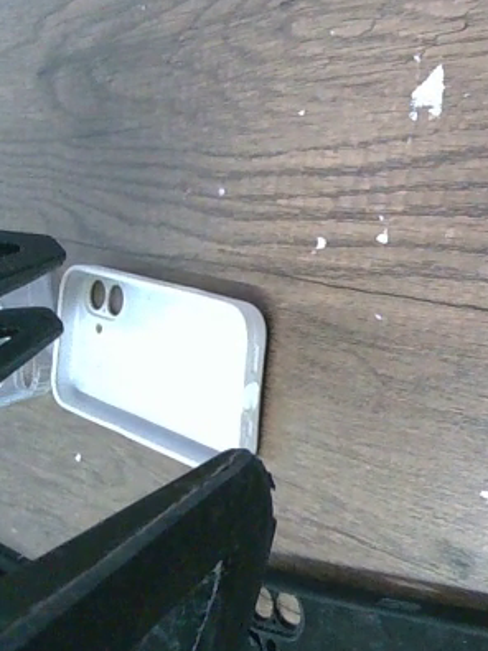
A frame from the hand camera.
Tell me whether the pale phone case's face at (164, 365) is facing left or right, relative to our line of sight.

Left.

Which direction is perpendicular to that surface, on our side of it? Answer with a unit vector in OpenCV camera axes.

x=-0.79, y=0.05, z=-0.61

